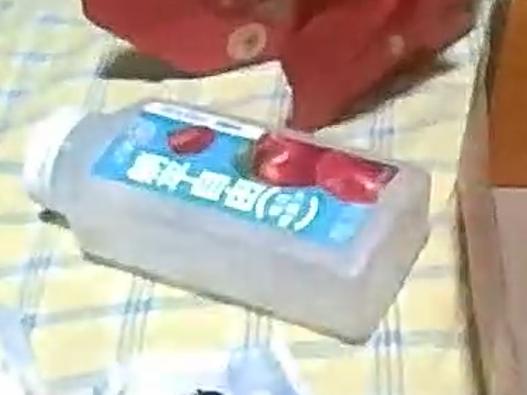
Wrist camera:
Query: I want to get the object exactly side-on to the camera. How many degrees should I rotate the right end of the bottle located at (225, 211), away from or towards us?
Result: Turn it 28 degrees away from us.
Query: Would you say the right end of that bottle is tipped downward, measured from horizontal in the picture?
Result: Yes.
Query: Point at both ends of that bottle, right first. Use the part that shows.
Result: (413, 275) and (38, 155)
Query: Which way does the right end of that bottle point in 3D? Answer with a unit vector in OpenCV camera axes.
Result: [0.86, 0.30, -0.41]
